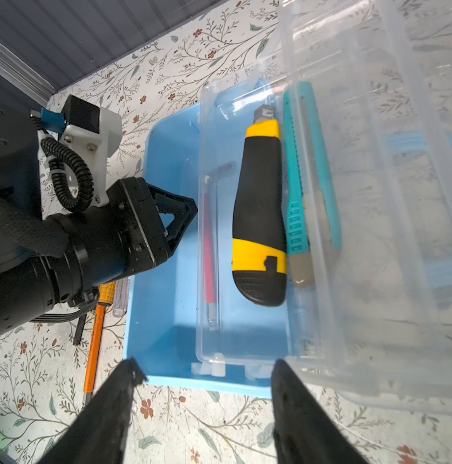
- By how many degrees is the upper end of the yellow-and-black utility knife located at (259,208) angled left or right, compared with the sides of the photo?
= 1° right
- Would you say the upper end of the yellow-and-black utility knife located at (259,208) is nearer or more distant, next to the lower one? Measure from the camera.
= More distant
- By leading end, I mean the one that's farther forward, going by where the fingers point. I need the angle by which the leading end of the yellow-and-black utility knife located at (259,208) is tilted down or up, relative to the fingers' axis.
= 41° up
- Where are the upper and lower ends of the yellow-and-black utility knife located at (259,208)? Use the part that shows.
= (261,105) and (257,306)
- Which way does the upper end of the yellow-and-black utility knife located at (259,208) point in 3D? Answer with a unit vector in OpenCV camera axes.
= [0.07, -0.93, 0.36]
